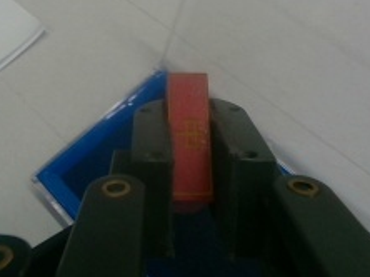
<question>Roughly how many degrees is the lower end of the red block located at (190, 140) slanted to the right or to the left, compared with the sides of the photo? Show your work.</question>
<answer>Ends: lower (194, 212); upper (185, 71)
Result: 3 degrees to the right.</answer>
